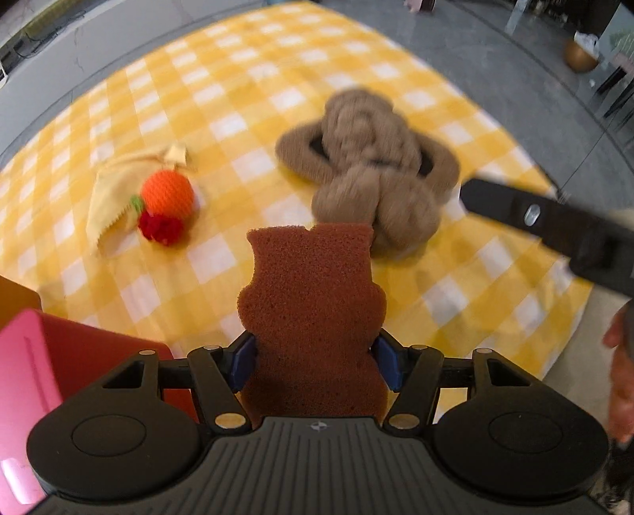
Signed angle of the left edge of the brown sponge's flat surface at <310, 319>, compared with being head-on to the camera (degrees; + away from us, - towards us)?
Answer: 3
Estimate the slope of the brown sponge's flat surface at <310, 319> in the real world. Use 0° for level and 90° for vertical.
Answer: 15 degrees
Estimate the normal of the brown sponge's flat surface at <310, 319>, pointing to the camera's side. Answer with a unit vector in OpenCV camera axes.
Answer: (-0.03, -0.08, -1.00)
